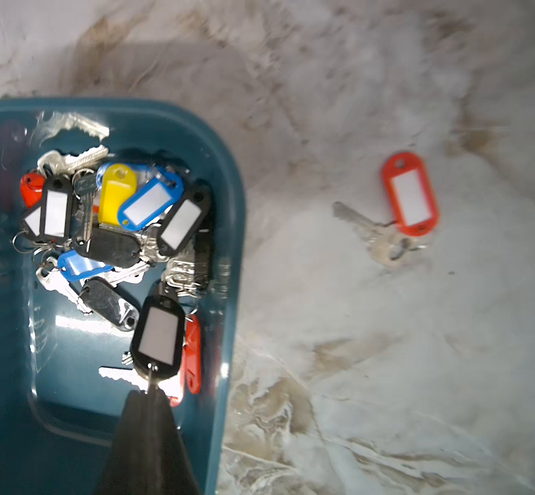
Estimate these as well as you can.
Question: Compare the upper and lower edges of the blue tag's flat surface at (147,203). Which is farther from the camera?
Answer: The lower edge

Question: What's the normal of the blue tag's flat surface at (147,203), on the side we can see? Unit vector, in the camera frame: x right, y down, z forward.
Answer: (0.38, 0.51, -0.77)

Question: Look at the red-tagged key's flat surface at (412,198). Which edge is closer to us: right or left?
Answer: The left edge

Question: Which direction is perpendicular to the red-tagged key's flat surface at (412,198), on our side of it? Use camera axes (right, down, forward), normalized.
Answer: (0.25, 0.14, -0.96)

